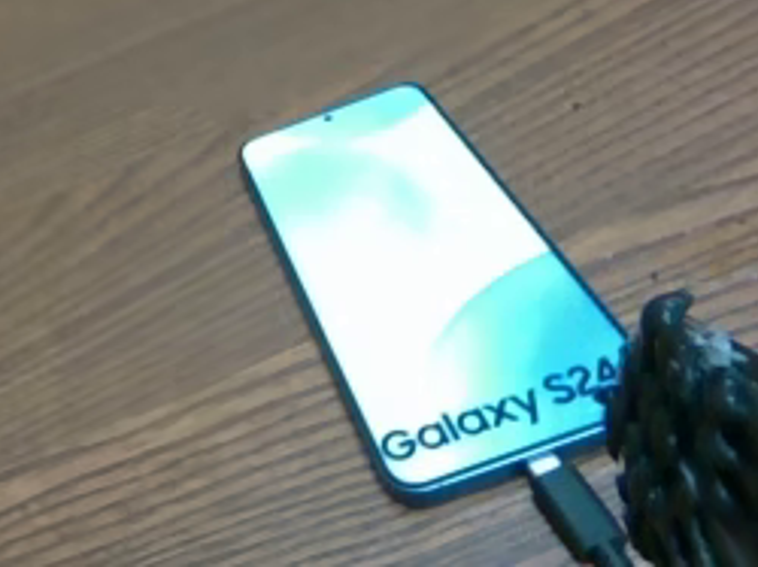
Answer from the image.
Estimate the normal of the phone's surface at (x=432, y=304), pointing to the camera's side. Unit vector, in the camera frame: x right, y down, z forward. [-0.15, -0.67, -0.73]
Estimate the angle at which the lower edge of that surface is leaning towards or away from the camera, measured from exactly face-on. towards by 41°
